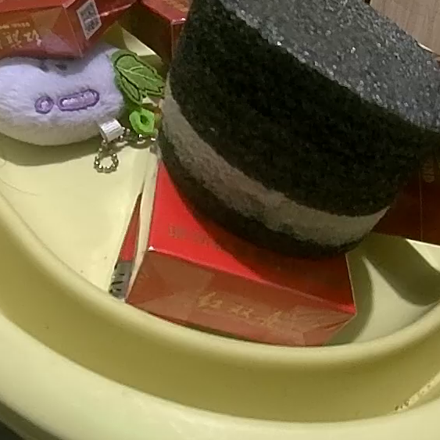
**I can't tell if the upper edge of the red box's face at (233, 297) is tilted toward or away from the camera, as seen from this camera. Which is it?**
toward

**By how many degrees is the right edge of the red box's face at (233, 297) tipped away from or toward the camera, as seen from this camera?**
2 degrees away

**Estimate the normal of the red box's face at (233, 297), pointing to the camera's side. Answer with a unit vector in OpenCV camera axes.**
[0.02, 0.61, -0.79]

